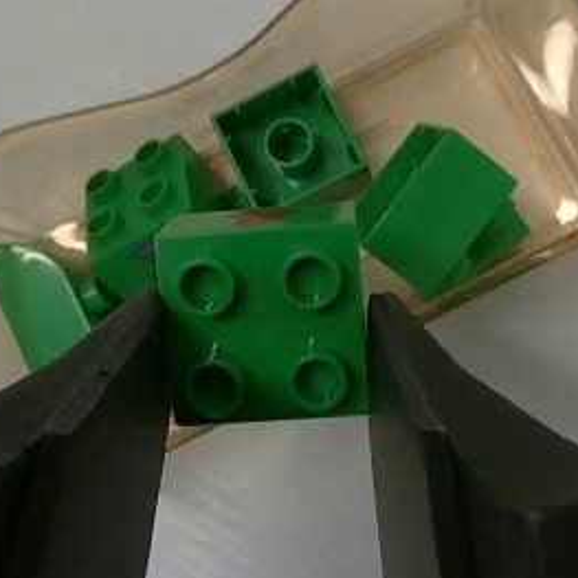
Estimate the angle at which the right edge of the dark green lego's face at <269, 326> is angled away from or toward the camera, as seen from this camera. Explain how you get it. Normal (right, down, forward): x=-0.04, y=0.13, z=-0.99
Result: Toward the camera by 3 deg
